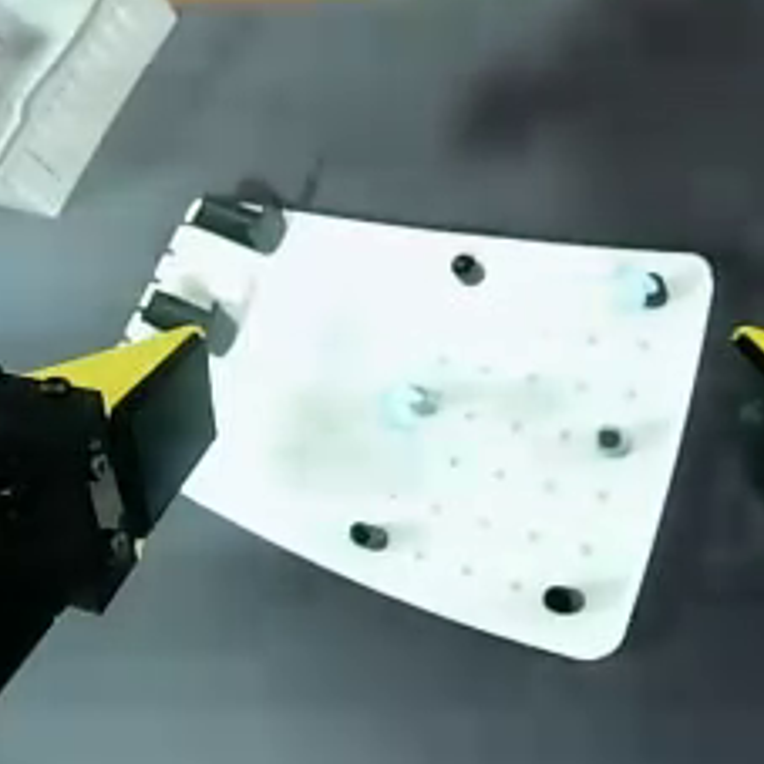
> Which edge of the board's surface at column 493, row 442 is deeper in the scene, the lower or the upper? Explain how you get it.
Normal (right, down, forward): (-0.48, -0.33, -0.81)
Result: upper
